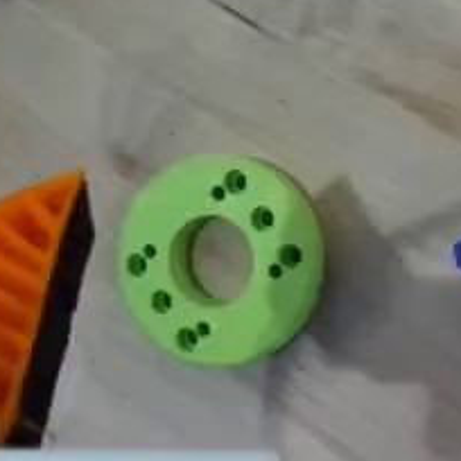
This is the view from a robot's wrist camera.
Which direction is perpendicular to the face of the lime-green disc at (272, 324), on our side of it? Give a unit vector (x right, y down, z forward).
x=-0.35, y=0.04, z=-0.94
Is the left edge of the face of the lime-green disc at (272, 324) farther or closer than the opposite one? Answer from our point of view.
Farther
